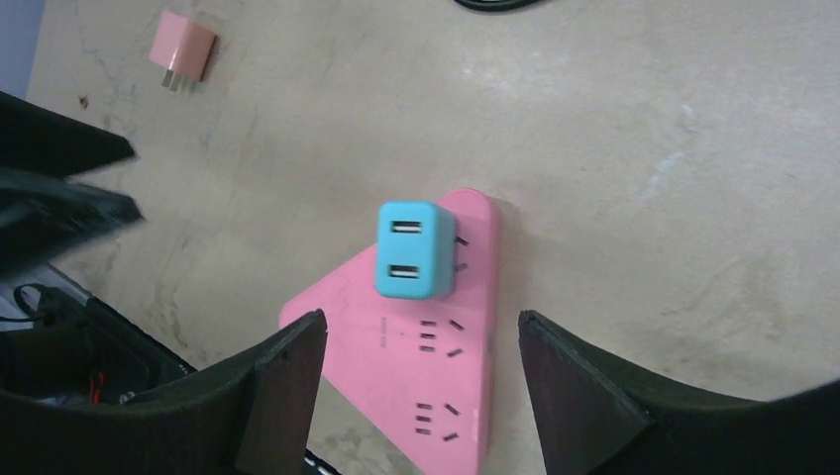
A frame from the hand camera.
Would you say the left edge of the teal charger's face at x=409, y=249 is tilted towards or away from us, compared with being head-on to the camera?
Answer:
Away from us.
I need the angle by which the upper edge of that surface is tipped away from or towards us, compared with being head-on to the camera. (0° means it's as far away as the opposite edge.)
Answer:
3 degrees away from us.
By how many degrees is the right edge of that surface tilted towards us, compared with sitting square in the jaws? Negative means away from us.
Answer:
15
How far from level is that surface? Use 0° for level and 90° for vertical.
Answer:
12 degrees.
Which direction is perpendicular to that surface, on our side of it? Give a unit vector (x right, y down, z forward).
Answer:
(-0.27, -0.07, -0.96)
